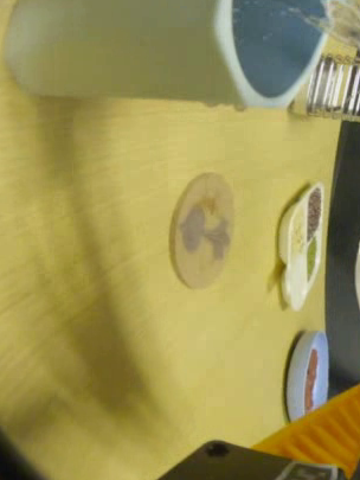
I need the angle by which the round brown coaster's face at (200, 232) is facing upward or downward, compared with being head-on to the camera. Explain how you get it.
Normal (right, down, forward): x=0.80, y=0.09, z=-0.60
Result: Downward by 9 deg
